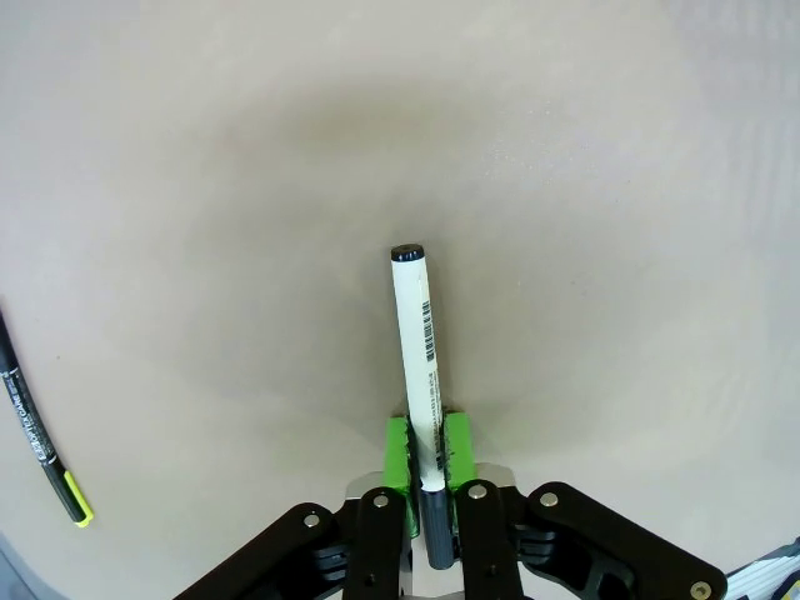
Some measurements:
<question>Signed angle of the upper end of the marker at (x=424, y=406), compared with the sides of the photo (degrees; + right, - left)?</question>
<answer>-6</answer>
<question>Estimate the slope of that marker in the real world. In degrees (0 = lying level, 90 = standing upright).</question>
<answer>8°</answer>
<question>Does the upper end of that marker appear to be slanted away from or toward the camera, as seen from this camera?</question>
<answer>toward the camera</answer>
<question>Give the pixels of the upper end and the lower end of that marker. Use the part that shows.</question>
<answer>(x=405, y=244) and (x=441, y=568)</answer>
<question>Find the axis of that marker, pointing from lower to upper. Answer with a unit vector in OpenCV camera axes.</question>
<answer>x=-0.12, y=-0.97, z=-0.20</answer>
